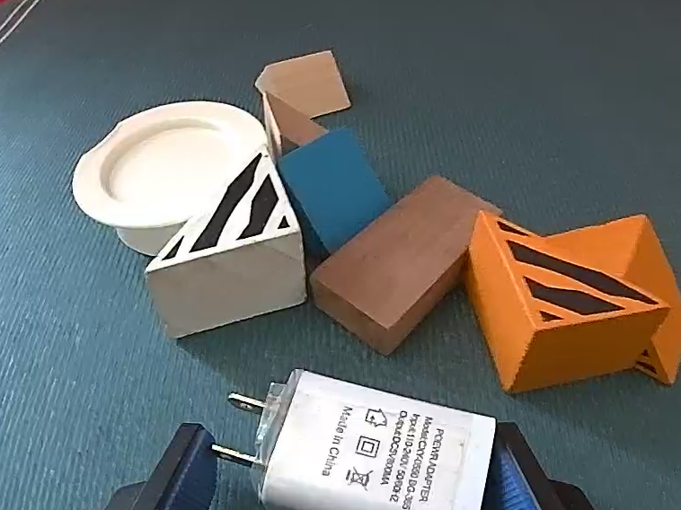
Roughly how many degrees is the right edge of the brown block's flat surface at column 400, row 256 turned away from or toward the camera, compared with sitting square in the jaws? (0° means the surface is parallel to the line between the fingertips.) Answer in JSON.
{"direction": "none", "degrees": 0}
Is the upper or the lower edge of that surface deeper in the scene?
the upper edge
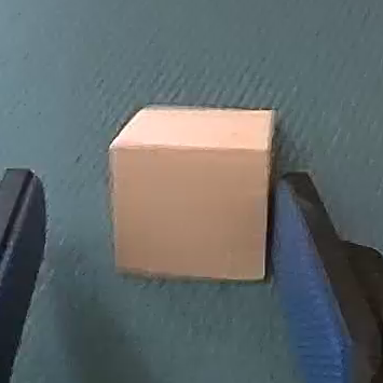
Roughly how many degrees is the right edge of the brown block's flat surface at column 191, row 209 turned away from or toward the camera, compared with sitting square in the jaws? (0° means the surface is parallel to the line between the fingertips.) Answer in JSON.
{"direction": "toward", "degrees": 14}
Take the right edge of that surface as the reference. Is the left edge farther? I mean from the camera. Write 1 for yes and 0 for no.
1
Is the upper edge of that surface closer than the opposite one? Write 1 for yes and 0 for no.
1
